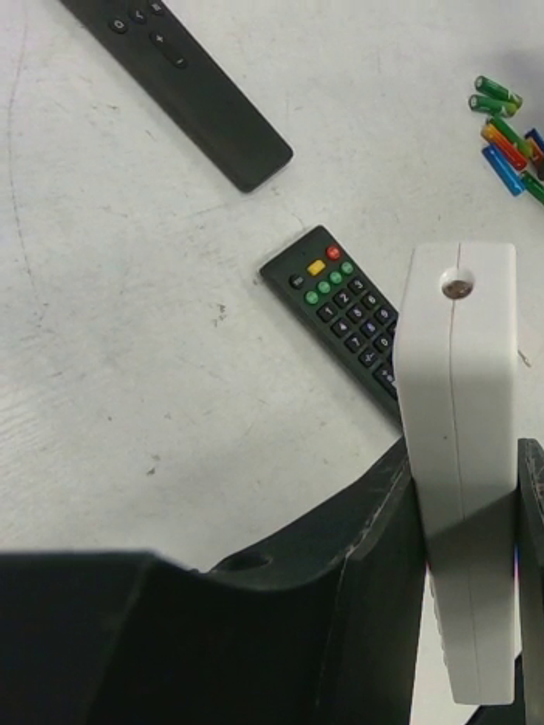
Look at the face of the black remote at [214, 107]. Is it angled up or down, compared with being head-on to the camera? up
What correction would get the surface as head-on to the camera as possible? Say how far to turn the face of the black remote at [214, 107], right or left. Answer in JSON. {"turn": "left", "degrees": 19}
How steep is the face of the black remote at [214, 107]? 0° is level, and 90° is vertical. 7 deg
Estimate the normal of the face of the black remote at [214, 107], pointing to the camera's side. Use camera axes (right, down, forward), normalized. x=0.34, y=-0.11, z=-0.94
